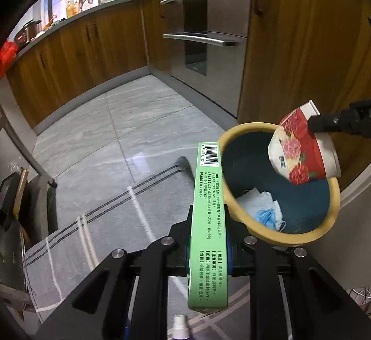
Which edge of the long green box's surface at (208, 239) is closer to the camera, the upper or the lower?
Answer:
lower
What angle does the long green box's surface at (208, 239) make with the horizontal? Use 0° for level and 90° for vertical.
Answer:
9 degrees
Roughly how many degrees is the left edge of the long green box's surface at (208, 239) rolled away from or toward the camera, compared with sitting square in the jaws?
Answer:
1 degree toward
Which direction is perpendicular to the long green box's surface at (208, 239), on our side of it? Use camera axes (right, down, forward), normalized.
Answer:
(-0.07, -0.71, -0.70)
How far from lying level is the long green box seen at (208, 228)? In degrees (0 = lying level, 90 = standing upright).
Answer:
9 degrees
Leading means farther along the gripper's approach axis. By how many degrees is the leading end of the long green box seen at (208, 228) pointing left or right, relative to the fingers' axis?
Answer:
1 degree right
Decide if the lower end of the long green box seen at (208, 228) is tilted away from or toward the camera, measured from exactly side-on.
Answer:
toward
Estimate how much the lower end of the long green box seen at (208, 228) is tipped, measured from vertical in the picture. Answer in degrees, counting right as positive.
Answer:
-1
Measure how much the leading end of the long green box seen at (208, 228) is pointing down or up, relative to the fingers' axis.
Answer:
30 degrees up
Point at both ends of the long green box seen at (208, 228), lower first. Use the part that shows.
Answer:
(207, 313) and (209, 142)
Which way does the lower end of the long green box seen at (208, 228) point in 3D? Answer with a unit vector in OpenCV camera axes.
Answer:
(-0.11, 0.70, -0.70)
